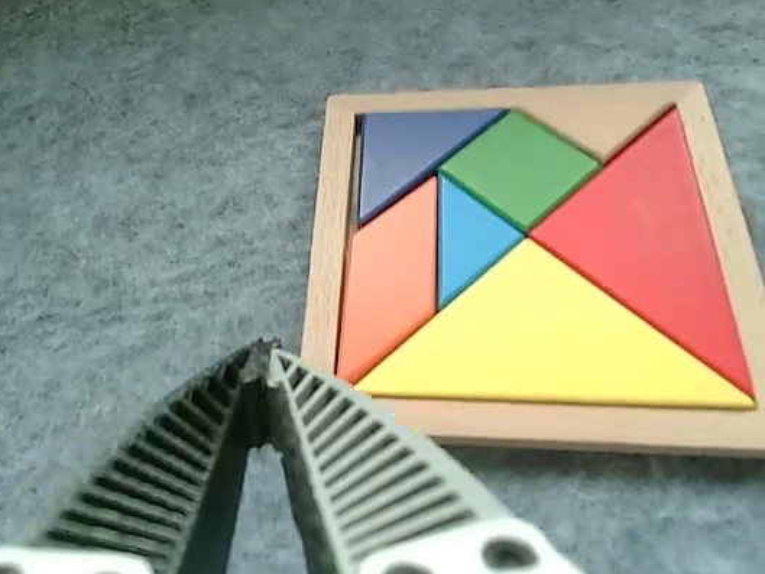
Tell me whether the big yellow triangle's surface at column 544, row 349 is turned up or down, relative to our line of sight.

up

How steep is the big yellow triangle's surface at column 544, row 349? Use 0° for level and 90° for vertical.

1 degree

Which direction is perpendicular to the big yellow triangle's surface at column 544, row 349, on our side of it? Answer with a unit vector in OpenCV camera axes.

[-0.06, -0.50, -0.86]

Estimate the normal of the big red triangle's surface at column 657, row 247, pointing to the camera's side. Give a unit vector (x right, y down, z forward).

[-0.03, -0.50, -0.87]

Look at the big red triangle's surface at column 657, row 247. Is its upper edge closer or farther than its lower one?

farther

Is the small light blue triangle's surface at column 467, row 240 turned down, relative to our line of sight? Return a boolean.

false

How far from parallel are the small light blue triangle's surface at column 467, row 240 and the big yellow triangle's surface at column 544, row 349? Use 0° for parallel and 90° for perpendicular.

1 degree

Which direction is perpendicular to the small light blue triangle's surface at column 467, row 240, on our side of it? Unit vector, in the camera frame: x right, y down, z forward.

[-0.08, -0.50, -0.86]

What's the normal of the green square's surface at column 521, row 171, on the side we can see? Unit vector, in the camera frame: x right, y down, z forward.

[-0.06, -0.53, -0.85]

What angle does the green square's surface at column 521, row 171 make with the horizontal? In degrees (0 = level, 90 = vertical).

2 degrees

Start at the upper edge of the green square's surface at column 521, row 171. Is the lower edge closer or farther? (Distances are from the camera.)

closer

